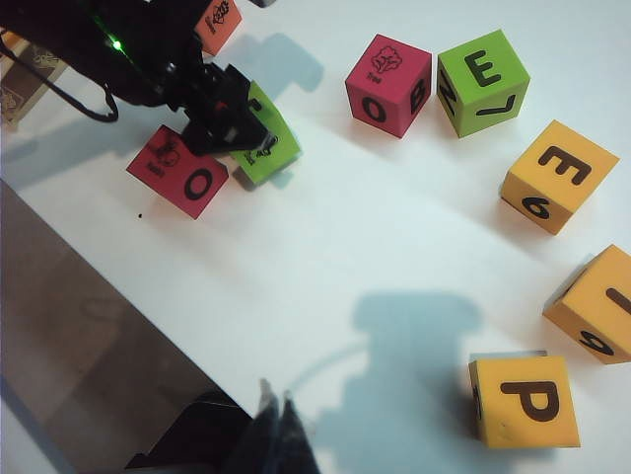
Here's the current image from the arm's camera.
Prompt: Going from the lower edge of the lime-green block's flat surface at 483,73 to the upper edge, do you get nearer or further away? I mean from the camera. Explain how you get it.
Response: Normal (right, down, forward): x=-0.23, y=-0.30, z=-0.93
Result: further away

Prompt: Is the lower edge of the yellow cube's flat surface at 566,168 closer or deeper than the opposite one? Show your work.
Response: Normal (right, down, forward): x=-0.23, y=-0.29, z=-0.93
Result: closer

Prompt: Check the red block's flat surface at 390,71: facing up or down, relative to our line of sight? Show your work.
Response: Normal (right, down, forward): x=-0.23, y=-0.30, z=-0.93
Result: up

